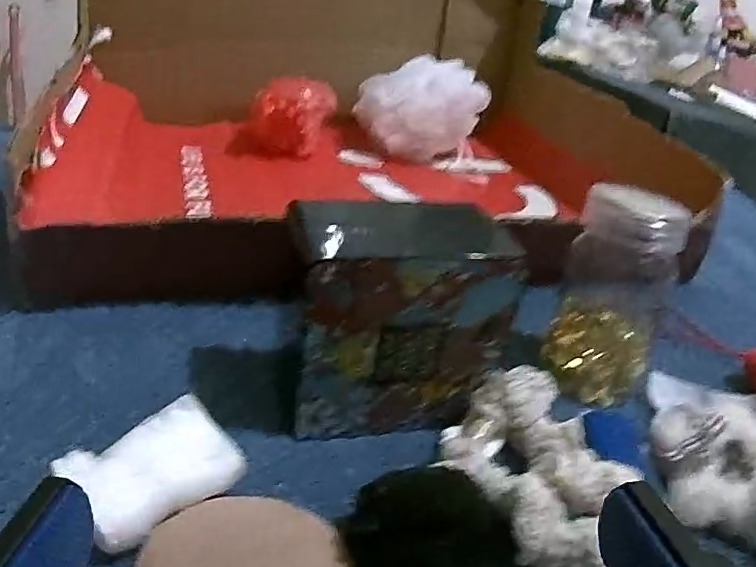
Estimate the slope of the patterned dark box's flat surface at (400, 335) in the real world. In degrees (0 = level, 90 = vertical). 90°
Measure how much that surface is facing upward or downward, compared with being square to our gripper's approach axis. Down by 18°
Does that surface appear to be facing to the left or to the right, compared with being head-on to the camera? Right
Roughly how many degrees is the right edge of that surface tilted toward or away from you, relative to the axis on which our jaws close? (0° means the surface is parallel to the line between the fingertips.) Away by 13°
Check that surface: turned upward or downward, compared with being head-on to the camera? Down
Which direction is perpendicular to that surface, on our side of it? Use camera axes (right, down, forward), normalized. (0.27, 0.51, -0.82)
